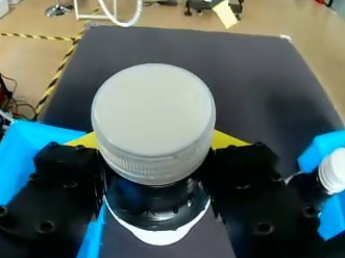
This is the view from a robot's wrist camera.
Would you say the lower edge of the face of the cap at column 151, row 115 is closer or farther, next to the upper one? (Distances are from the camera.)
closer

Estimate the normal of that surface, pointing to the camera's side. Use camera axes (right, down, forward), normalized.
(0.02, -0.41, -0.91)

